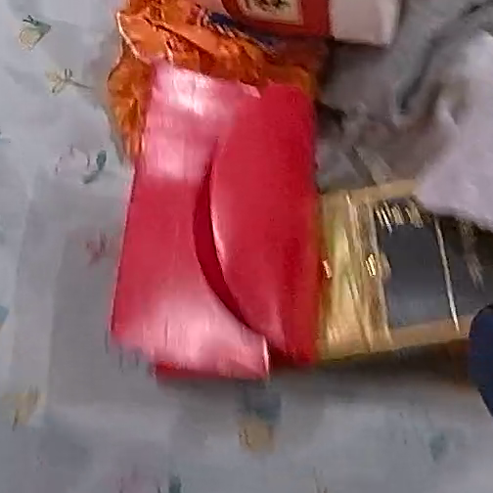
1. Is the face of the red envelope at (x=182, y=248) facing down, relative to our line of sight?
Nope.
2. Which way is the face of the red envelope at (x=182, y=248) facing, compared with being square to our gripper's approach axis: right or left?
Right.
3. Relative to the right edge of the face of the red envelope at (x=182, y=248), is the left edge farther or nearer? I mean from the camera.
Nearer.
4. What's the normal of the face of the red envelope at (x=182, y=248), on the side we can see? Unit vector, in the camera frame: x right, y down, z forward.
[0.35, -0.25, -0.90]
